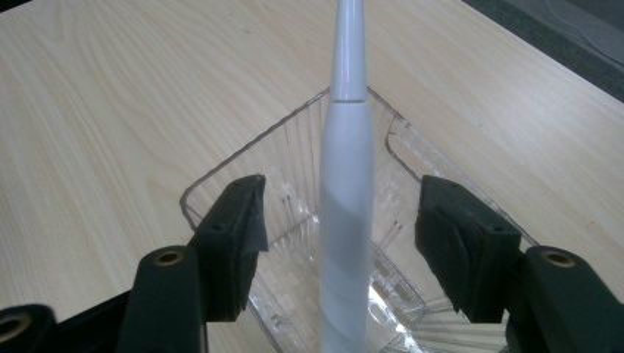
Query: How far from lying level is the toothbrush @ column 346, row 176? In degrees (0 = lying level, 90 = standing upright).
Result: 37°
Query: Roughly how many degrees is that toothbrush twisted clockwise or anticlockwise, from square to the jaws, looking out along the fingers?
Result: 0°
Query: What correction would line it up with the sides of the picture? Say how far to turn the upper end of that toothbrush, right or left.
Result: turn it 1° left
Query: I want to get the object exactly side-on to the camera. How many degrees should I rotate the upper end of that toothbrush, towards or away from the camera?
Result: turn it 14° away from the camera
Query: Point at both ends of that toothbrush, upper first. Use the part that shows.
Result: column 350, row 0 and column 342, row 352
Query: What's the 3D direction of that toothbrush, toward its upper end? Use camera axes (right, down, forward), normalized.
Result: [0.00, -0.98, -0.19]
